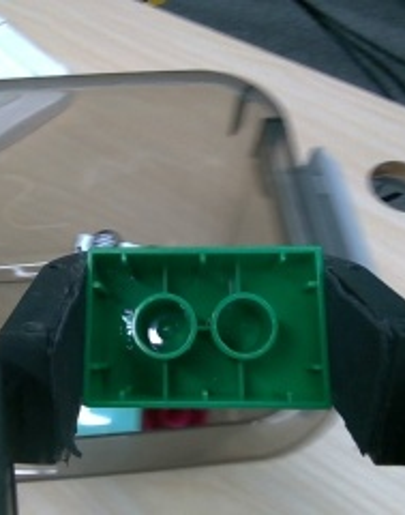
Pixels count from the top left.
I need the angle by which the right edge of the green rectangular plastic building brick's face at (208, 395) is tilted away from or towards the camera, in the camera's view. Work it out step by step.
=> Normal (right, down, forward): x=0.00, y=-0.20, z=-0.98
Result: 1° away
